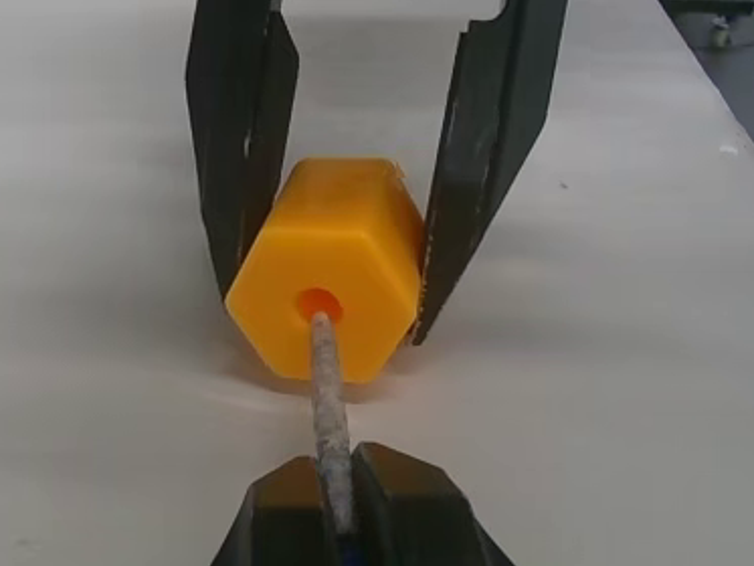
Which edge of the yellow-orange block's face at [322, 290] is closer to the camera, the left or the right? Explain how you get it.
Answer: Normal (right, down, forward): x=-0.10, y=0.49, z=-0.86
Result: right
